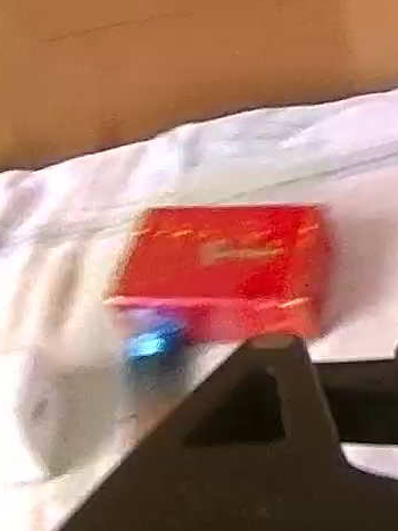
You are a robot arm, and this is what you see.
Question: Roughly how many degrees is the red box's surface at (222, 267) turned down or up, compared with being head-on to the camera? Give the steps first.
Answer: Normal (right, down, forward): (-0.33, -0.70, -0.63)
Result: up by 48 degrees

